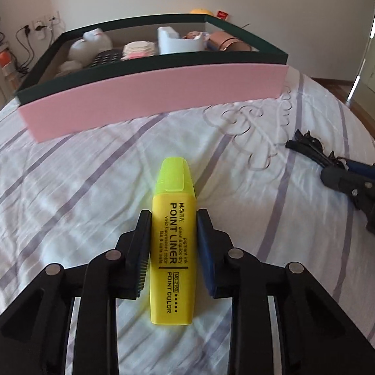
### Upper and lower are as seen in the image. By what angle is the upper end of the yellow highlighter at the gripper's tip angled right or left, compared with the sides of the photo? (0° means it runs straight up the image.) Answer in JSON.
{"direction": "none", "degrees": 0}

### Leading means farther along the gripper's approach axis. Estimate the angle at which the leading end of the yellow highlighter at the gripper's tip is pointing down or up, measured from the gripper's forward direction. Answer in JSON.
{"direction": "up", "degrees": 45}

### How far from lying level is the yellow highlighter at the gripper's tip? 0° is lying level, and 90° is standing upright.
9 degrees

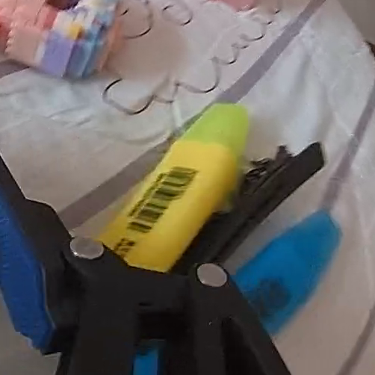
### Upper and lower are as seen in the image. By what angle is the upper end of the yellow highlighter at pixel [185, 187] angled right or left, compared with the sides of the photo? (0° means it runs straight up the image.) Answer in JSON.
{"direction": "right", "degrees": 36}

